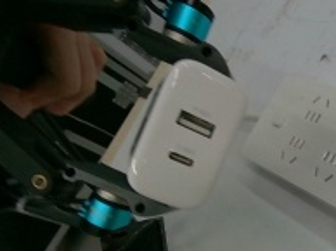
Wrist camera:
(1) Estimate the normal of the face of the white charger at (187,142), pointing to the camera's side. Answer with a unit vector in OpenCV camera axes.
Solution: [0.00, 0.00, -1.00]
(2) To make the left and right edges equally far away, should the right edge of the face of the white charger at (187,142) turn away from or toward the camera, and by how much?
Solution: Turn it toward the camera by 2 degrees
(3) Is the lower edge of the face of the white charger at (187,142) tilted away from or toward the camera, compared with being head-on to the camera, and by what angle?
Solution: Away from the camera by 2 degrees
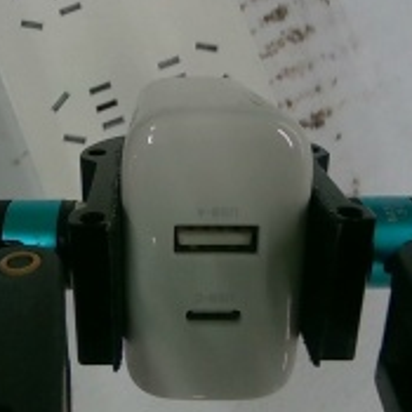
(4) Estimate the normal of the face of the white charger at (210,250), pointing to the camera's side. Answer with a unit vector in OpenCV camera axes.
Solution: [0.12, 0.31, -0.94]
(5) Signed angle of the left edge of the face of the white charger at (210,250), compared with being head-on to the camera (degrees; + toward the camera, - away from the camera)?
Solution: 8
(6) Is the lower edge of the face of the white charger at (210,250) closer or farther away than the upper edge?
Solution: Farther away
